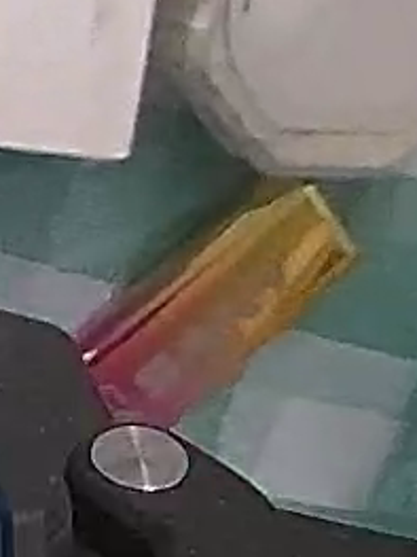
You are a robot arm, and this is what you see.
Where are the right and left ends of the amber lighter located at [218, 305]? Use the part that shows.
[333, 210] and [98, 396]
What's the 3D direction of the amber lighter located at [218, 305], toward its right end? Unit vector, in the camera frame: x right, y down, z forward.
[0.79, -0.61, 0.04]
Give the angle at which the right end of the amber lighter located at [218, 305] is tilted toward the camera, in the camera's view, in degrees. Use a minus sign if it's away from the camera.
-2
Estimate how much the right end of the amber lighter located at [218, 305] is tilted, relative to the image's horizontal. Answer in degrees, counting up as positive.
38
